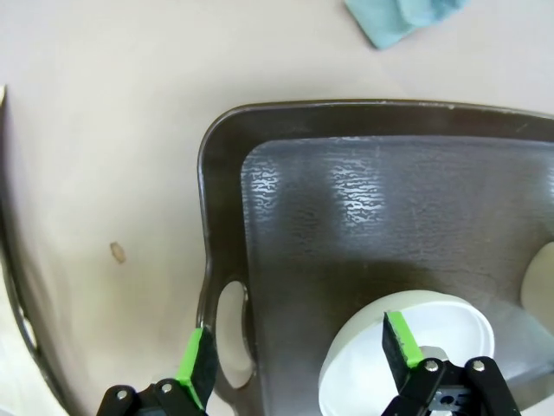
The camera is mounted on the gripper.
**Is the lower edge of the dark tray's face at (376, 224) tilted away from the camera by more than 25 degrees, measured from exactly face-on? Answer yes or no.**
no

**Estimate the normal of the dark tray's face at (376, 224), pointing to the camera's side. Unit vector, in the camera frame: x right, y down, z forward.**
x=-0.01, y=0.19, z=-0.98

